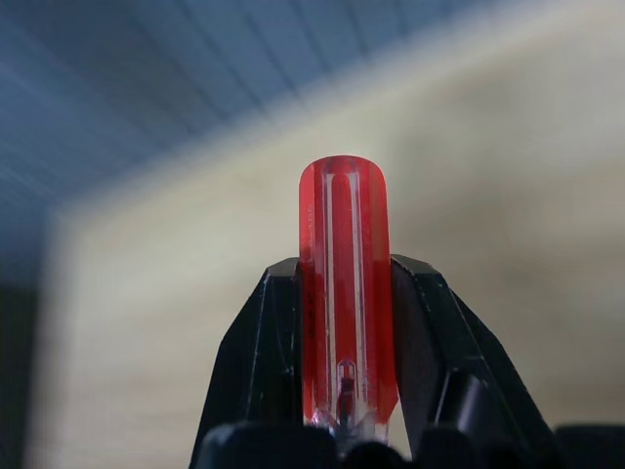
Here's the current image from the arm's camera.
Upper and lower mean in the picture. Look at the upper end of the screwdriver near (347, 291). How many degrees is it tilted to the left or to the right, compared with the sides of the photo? 2° to the left
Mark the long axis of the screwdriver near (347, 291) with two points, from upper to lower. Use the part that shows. (343, 155) and (350, 438)
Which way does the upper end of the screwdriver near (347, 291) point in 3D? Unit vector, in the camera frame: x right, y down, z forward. (-0.01, -0.96, 0.26)
